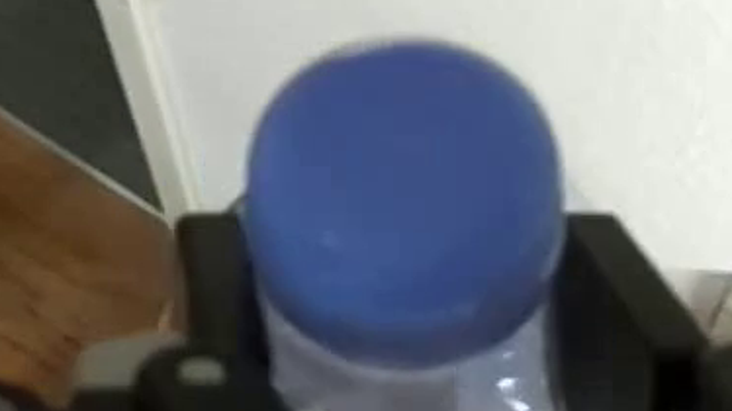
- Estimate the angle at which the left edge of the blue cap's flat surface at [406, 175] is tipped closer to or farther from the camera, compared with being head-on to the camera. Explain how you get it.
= Normal (right, down, forward): [0.04, -0.46, -0.89]
Result: closer by 4 deg
